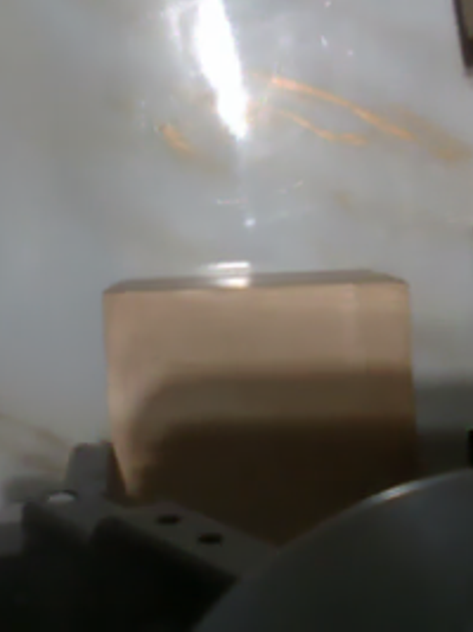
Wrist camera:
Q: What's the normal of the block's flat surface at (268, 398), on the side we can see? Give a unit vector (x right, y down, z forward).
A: [0.02, 0.06, -1.00]
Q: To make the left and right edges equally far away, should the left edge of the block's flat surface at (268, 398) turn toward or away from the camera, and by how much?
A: turn it away from the camera by 3°
